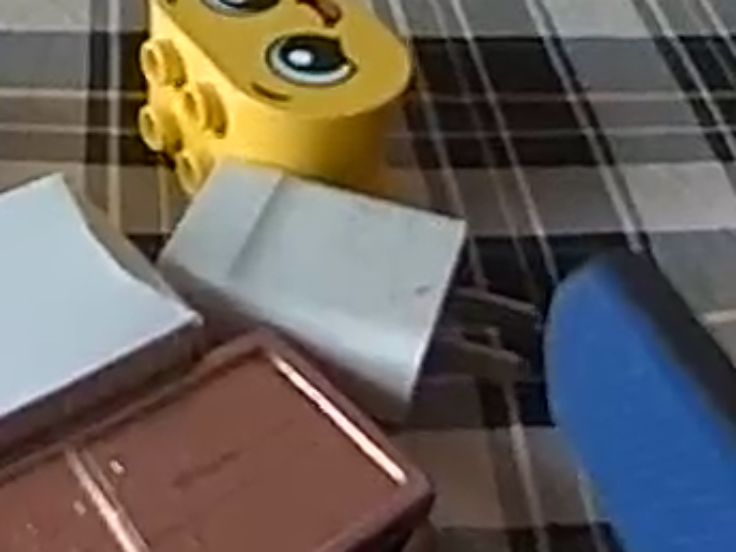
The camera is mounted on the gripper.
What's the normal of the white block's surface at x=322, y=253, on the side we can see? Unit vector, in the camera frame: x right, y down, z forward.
[0.16, -0.69, -0.70]
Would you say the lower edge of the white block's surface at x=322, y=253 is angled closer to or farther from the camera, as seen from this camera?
closer
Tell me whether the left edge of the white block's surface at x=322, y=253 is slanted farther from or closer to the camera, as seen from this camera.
closer
